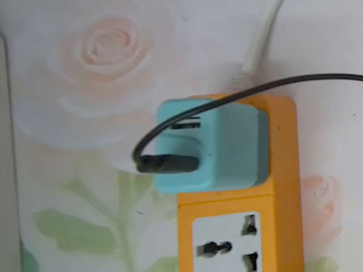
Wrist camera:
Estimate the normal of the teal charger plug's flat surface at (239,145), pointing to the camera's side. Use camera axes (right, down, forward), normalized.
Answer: x=0.82, y=-0.03, z=-0.57
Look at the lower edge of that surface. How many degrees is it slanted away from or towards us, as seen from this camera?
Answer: 3 degrees towards
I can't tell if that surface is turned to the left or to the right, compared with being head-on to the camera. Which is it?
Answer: Right
